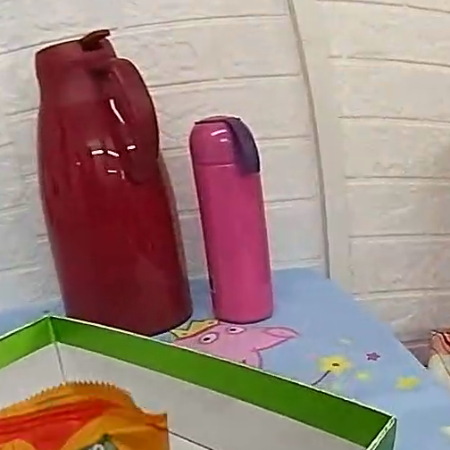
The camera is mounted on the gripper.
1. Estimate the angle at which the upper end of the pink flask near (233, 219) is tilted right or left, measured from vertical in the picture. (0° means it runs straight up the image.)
6° left
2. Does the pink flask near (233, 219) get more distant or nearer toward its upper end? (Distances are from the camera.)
nearer
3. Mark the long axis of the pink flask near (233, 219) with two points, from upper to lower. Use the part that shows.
(220, 115) and (241, 323)
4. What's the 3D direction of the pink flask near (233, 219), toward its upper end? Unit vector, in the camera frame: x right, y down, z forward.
[-0.07, -0.96, -0.25]
